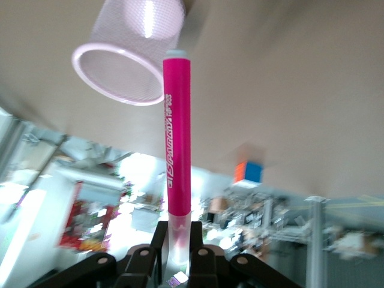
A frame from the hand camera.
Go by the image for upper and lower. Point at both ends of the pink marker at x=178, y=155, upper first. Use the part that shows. x=175, y=50 and x=181, y=263
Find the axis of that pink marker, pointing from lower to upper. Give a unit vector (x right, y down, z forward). [-0.01, -0.96, -0.29]
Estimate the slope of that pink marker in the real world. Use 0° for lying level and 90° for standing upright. 52°.
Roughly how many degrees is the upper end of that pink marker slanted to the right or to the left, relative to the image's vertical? 1° left.
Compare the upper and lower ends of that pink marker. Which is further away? Lower.
